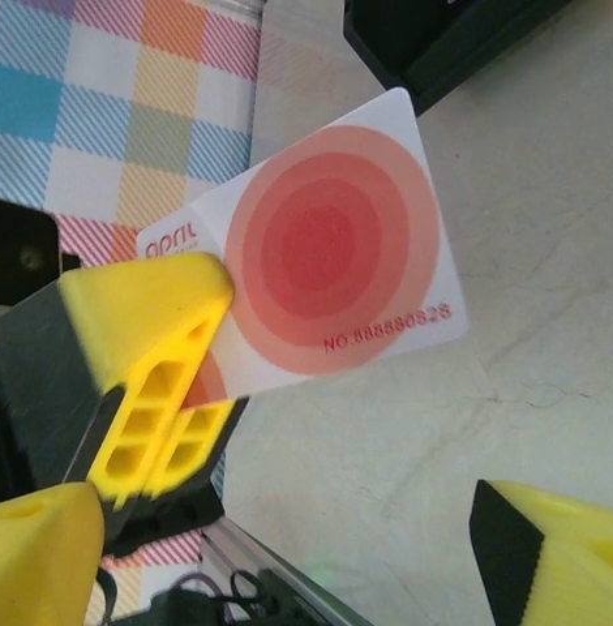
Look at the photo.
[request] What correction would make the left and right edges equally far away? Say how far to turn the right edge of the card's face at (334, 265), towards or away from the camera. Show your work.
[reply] Normal (right, down, forward): (-0.55, -0.07, -0.83)
Result: Turn it 30 deg away from the camera
